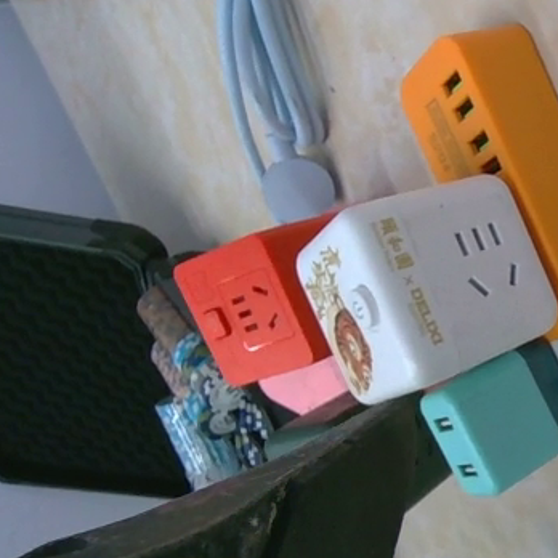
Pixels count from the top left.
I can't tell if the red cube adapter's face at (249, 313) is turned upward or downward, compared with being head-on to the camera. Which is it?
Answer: downward
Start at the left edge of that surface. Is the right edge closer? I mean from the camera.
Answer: yes
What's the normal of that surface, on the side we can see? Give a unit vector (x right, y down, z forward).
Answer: [-0.70, 0.25, -0.67]
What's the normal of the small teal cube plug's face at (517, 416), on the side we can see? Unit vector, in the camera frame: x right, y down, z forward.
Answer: [0.22, -0.23, -0.95]
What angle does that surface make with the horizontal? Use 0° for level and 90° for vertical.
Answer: 89°
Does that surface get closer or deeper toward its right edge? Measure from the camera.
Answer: deeper
